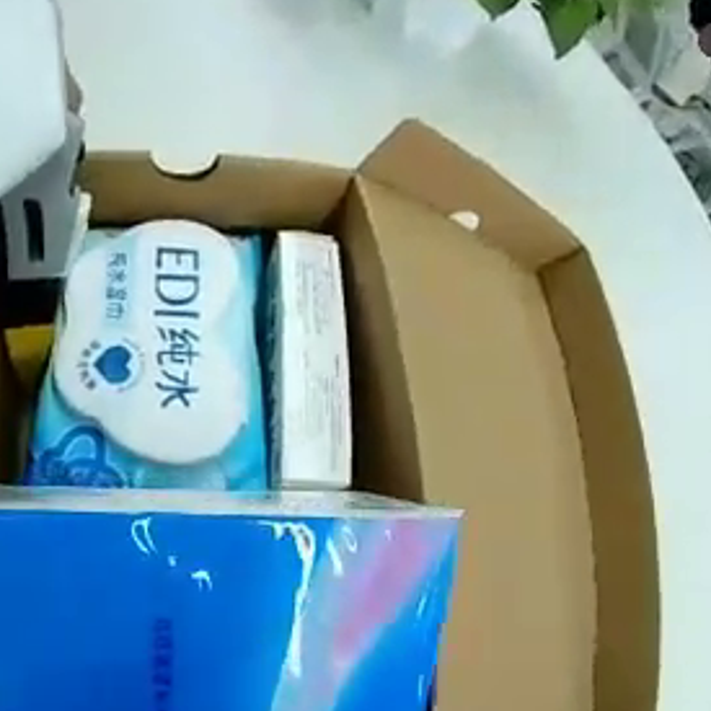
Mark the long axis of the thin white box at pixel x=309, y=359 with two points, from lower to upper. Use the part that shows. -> x=309, y=488 and x=302, y=230
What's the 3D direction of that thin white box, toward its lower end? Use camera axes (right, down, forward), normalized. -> [0.04, 0.89, -0.46]
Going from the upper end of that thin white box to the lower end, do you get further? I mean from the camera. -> no
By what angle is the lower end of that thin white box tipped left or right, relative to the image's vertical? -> 2° right
